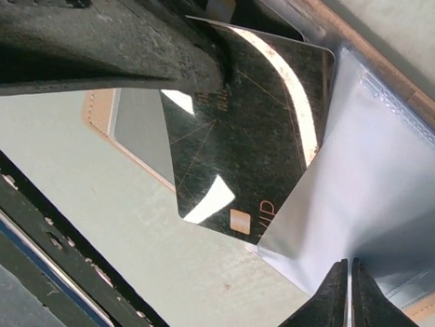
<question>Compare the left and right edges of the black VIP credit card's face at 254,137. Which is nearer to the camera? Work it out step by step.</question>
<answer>Normal (right, down, forward): [-0.51, 0.51, -0.69]
Result: right</answer>
